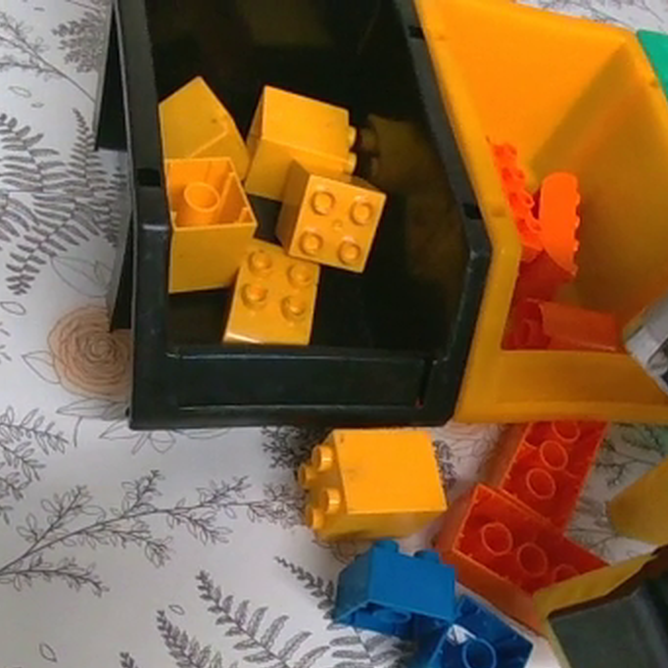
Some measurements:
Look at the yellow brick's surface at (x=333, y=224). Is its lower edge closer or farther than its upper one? farther
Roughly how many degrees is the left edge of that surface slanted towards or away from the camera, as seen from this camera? towards by 12 degrees
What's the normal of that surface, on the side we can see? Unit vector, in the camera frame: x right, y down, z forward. (0.20, 0.31, -0.93)
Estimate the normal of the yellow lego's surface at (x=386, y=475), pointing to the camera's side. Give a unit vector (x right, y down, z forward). (0.34, -0.53, -0.78)
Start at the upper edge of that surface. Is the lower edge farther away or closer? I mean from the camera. closer
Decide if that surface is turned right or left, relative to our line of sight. right
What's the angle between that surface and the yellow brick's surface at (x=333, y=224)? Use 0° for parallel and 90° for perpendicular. 51 degrees
